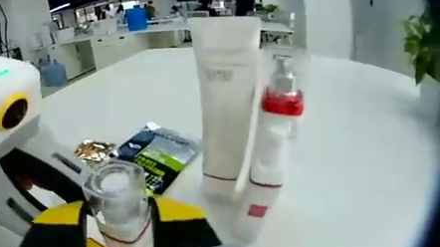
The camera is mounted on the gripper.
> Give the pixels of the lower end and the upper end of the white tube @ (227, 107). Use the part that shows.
(218, 197) and (222, 16)
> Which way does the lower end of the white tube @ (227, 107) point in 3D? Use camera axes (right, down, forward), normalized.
(-0.03, 0.89, 0.46)
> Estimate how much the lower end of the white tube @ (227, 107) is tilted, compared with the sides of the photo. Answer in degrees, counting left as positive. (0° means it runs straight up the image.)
1
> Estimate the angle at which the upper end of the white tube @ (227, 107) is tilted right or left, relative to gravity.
0 degrees
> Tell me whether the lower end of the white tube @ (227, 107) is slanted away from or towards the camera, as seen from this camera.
away
